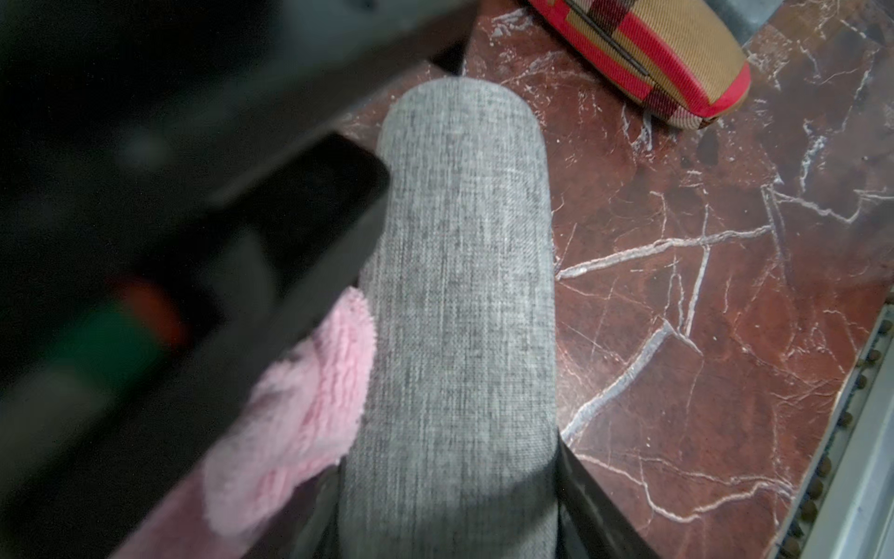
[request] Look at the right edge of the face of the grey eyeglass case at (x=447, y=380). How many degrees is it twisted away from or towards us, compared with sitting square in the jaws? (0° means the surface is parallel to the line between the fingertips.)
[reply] 2° towards us.
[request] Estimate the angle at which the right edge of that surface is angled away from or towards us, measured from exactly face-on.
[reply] 2° towards us.
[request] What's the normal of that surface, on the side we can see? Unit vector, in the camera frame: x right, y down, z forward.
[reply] x=-0.03, y=-0.17, z=-0.98
